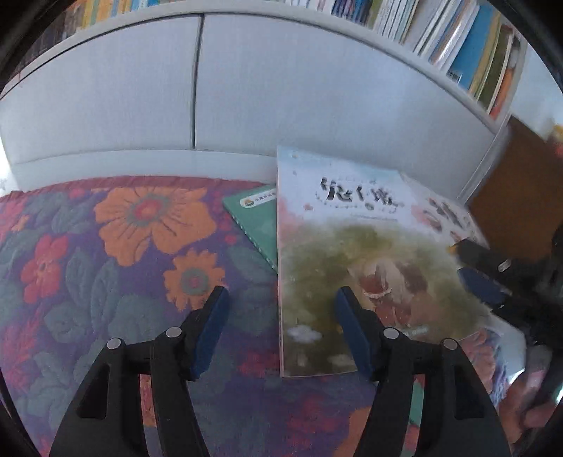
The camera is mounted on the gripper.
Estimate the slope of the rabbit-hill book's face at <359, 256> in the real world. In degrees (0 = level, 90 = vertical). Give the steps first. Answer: Normal (right, down, forward): [0.16, -0.68, -0.72]
Up: [0.20, -0.66, -0.73]
Result: 3 degrees
